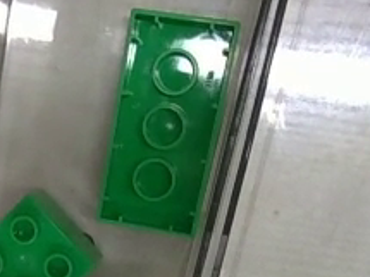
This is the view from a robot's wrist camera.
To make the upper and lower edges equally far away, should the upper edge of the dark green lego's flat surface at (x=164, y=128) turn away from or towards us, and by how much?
Turn it towards us by 1°
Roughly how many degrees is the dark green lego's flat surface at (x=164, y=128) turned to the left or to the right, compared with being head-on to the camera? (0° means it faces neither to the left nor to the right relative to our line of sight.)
To the left by 4°
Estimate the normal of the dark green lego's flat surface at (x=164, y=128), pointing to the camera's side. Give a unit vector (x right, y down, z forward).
(-0.05, 0.00, -1.00)
